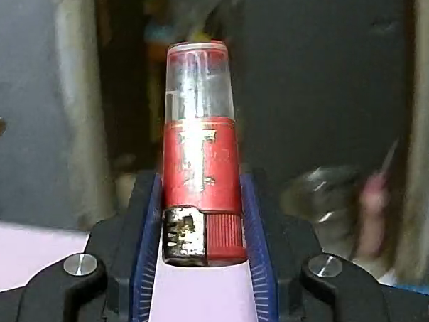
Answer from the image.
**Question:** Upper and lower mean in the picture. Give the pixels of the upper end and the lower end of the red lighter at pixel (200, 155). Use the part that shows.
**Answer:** (193, 42) and (206, 266)

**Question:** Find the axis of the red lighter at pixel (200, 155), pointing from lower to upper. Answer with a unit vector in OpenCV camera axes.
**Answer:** (-0.07, -0.86, 0.51)

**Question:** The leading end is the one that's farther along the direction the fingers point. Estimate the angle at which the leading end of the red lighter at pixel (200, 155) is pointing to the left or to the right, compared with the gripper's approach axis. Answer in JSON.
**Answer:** {"direction": "left", "degrees": 3}

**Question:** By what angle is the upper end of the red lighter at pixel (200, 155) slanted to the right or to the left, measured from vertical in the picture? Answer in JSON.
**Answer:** {"direction": "left", "degrees": 3}

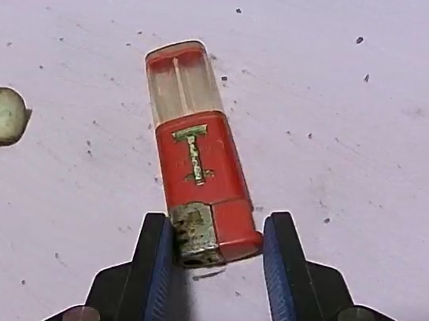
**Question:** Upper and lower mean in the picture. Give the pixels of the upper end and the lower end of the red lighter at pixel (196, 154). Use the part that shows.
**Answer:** (172, 44) and (222, 263)

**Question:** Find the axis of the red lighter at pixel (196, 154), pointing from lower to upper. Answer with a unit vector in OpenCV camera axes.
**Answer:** (-0.20, -0.79, 0.58)

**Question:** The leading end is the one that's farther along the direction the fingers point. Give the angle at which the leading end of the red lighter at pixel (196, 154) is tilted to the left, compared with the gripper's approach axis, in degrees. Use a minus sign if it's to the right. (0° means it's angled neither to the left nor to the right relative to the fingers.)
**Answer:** 13

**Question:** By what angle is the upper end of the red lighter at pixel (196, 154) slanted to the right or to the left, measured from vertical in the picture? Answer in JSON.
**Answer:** {"direction": "left", "degrees": 13}

